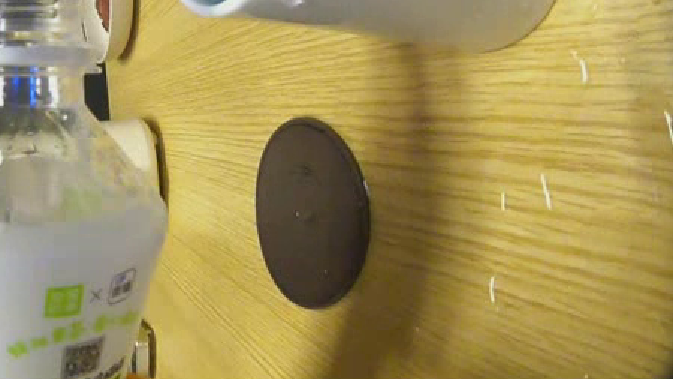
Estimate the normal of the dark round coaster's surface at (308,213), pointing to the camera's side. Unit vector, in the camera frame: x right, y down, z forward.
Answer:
(-0.77, 0.08, -0.64)
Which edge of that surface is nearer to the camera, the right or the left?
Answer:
right
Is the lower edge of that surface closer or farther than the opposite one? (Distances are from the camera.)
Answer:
farther
